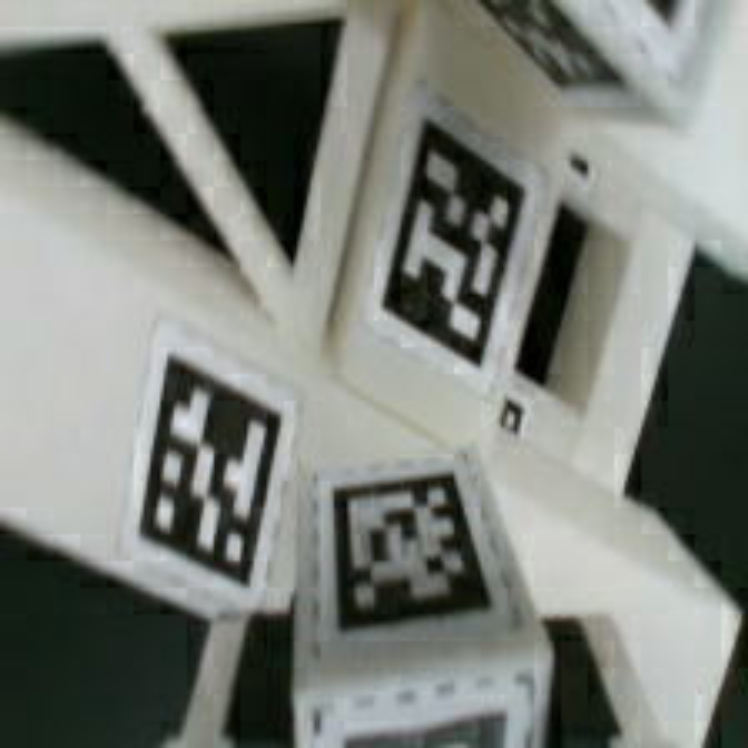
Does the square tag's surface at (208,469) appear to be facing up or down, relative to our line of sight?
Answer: down
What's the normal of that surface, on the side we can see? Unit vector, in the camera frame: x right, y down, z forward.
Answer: (0.12, 0.27, -0.96)
